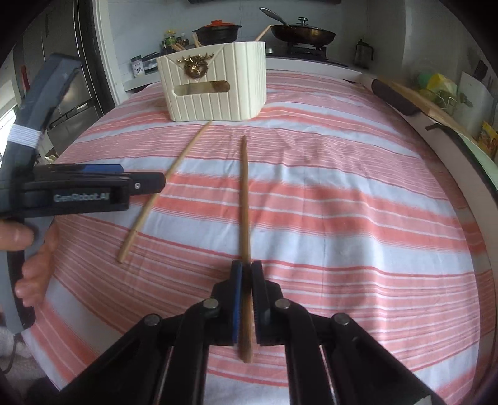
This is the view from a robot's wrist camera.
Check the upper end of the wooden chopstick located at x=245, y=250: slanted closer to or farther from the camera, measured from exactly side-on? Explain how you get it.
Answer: Ends: upper x=243, y=135; lower x=247, y=362
Axis, lower to upper (right, down, forward): [-0.03, -0.74, 0.67]
Result: Farther
